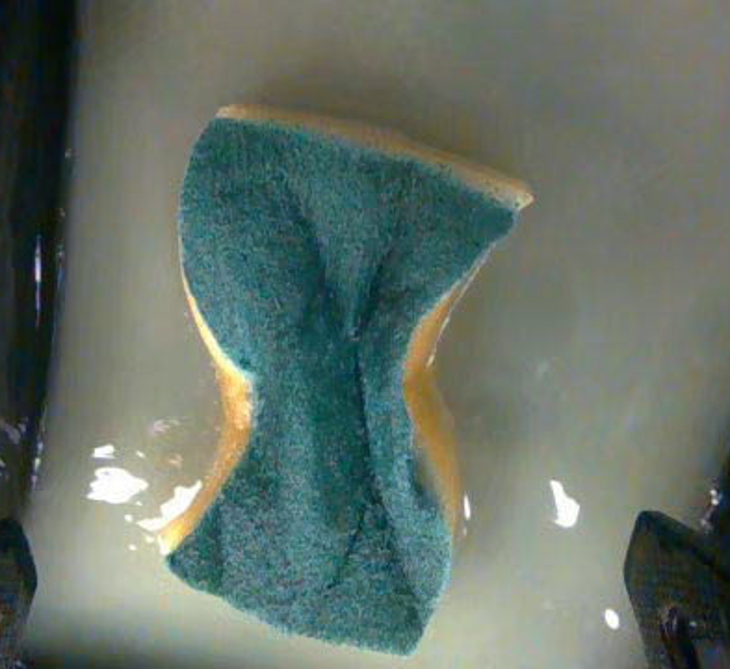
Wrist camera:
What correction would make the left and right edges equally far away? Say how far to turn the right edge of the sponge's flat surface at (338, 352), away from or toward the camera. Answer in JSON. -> {"turn": "toward", "degrees": 1}
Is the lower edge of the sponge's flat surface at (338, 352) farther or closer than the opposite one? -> Farther.
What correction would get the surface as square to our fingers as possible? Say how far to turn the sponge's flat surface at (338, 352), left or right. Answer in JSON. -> {"turn": "left", "degrees": 1}
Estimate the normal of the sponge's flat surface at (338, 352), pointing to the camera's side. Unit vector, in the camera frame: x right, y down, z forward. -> (0.06, 0.23, -0.97)
